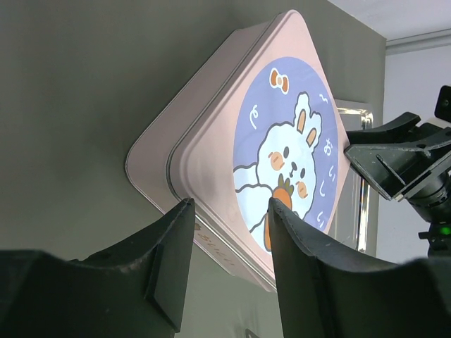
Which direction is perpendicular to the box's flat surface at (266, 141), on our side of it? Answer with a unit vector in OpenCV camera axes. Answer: [0.71, 0.03, -0.71]
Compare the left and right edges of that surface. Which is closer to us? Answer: left
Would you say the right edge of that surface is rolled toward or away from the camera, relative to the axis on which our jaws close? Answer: away
